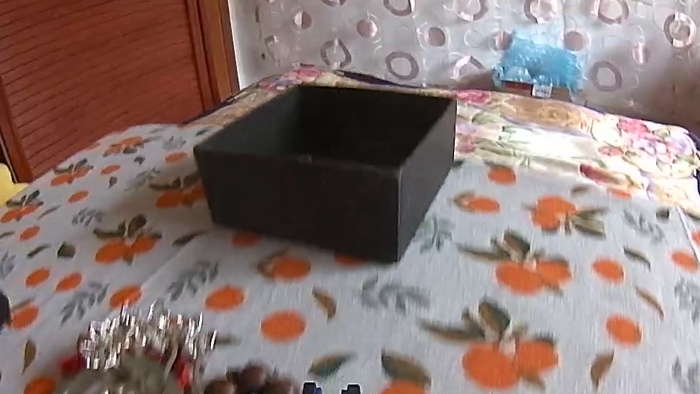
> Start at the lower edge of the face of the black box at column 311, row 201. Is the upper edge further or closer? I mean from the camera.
closer
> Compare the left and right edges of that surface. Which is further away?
the left edge
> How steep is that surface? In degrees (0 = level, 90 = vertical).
90 deg
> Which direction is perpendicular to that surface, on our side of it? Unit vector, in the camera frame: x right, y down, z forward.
(-0.41, 0.48, -0.78)
